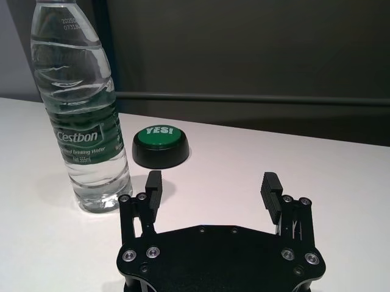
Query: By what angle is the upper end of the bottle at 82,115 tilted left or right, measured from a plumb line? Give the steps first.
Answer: Ends: upper 49,0; lower 110,210
Axis, lower to upper (right, down, forward): [-0.02, -0.86, -0.52]
Up: [0.00, -0.86, -0.51]
Result: 1° left.
